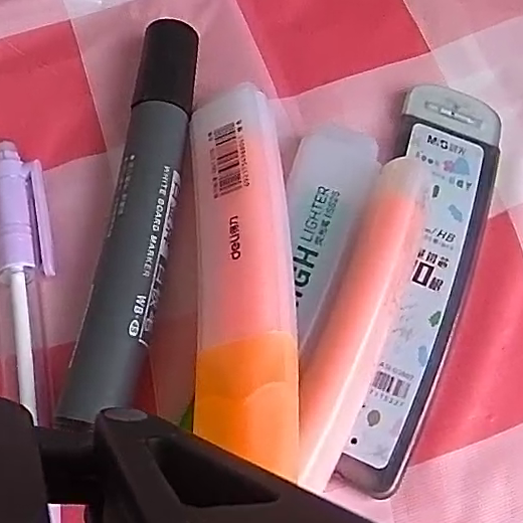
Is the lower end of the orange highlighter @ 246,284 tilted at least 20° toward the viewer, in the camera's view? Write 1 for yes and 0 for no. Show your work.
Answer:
Ends: lower 243,482; upper 229,86
Axis, upper to lower (right, down, forward): [0.07, 0.85, -0.52]
Result: 1
